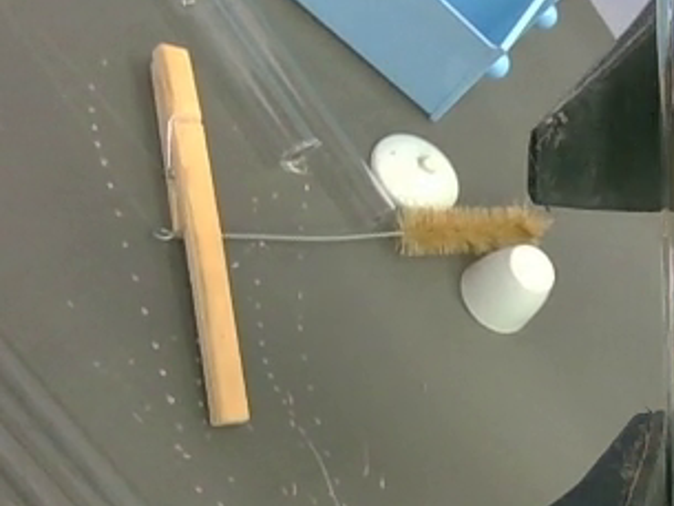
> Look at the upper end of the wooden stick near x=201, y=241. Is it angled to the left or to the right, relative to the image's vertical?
Left.
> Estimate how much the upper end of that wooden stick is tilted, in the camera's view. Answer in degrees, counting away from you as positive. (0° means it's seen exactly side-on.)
25
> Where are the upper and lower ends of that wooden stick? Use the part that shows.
x=167, y=45 and x=233, y=425
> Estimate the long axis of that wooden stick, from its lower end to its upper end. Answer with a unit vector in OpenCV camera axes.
(-0.16, -0.91, 0.38)
